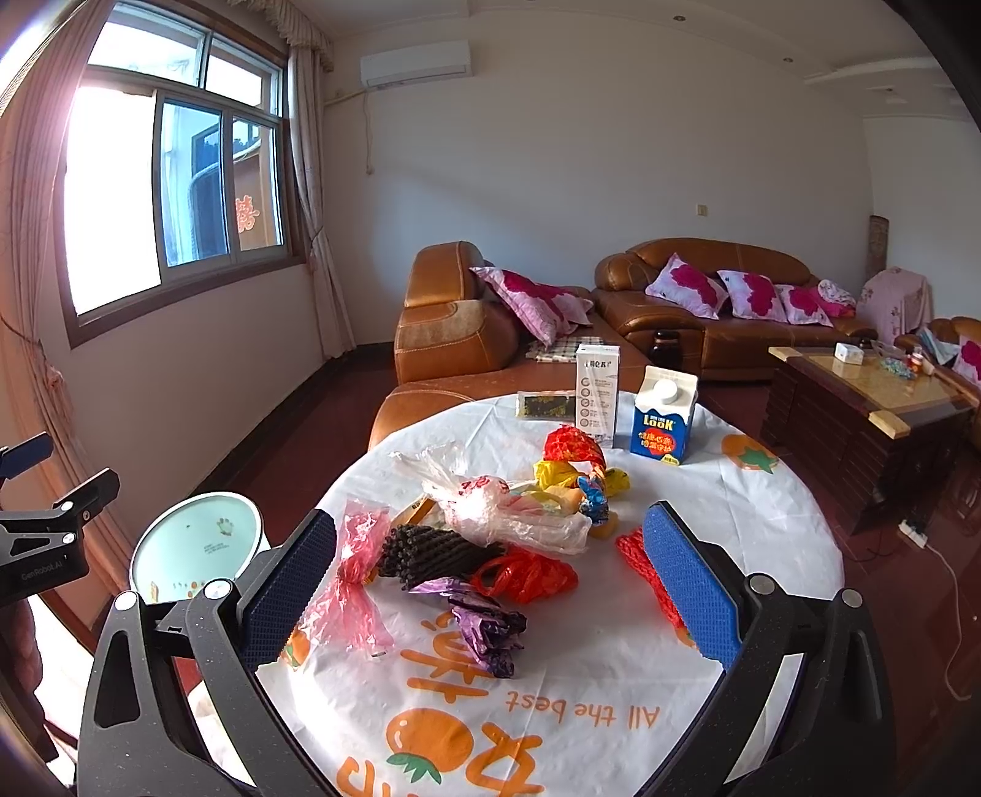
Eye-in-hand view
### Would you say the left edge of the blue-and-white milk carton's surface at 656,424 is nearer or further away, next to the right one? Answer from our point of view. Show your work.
Normal (right, down, forward): (-0.61, 0.35, -0.71)
Result: further away

